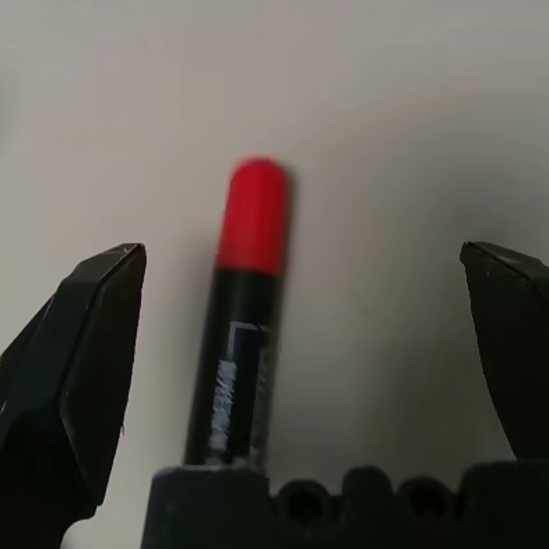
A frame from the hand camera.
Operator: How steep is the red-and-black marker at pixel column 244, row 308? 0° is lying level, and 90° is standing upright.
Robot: 1°.
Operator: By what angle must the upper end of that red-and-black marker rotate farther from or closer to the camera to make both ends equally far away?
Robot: Turn it 6° closer to the camera.
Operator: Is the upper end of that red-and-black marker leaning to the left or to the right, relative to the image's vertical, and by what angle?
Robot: 8° right.
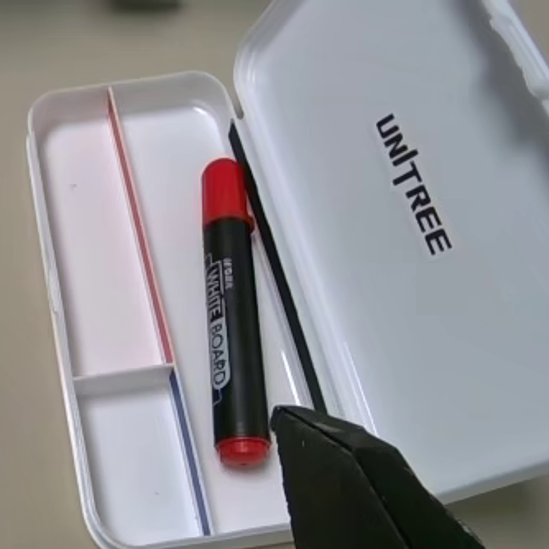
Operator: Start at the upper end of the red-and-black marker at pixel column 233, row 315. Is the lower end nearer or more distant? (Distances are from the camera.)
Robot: Nearer.
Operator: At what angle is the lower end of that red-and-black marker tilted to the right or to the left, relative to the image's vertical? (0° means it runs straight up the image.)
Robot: 5° right.
